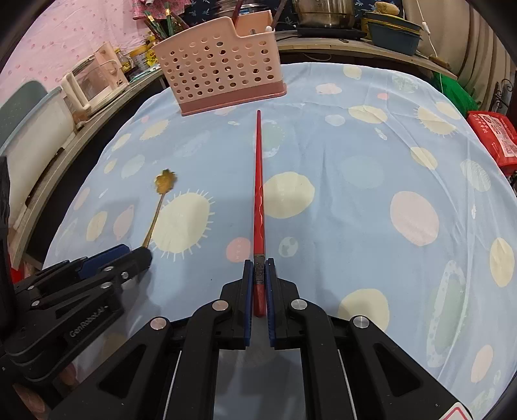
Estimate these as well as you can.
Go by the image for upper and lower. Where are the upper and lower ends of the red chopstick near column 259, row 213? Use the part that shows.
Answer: column 258, row 110 and column 259, row 317
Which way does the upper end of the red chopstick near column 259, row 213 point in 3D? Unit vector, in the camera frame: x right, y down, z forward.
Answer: [0.00, -0.80, 0.61]
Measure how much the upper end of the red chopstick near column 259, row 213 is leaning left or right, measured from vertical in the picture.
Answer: 0 degrees
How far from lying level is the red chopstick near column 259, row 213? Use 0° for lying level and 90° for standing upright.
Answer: 2 degrees
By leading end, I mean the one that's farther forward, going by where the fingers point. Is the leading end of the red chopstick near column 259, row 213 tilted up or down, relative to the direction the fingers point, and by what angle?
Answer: 40 degrees up
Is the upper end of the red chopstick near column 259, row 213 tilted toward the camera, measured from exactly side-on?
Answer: no
